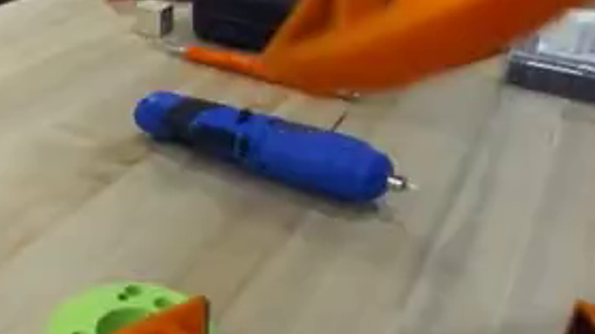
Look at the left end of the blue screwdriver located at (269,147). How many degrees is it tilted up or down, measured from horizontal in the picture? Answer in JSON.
{"direction": "up", "degrees": 17}
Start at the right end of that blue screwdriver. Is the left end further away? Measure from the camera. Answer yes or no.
yes
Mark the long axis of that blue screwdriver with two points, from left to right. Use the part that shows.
(135,106) and (404,188)
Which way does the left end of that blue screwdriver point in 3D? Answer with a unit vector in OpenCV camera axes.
[-0.89, -0.28, 0.35]
